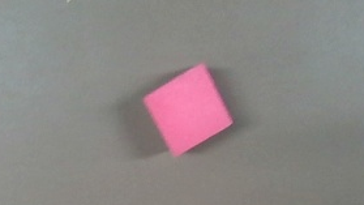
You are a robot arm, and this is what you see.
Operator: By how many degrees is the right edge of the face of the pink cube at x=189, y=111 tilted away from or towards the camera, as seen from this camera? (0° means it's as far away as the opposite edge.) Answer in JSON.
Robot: {"direction": "away", "degrees": 4}
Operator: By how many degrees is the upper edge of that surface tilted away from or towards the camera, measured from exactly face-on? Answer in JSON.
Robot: {"direction": "towards", "degrees": 2}
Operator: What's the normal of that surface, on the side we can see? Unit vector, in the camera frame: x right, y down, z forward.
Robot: [0.06, 0.01, -1.00]
